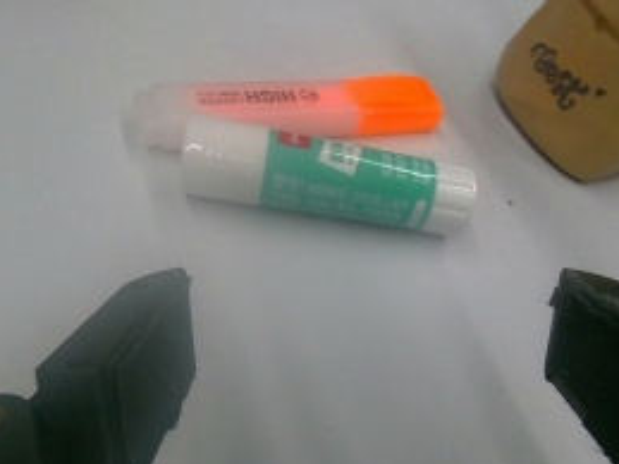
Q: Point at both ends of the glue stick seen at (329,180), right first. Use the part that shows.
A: (473,206) and (182,153)
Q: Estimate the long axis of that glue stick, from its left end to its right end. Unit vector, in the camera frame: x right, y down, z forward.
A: x=0.98, y=0.16, z=0.11
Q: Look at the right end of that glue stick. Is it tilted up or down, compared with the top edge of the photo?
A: Down
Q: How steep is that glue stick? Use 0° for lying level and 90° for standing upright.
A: 1 deg
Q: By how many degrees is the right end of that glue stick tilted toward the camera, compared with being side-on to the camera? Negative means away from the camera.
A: -8
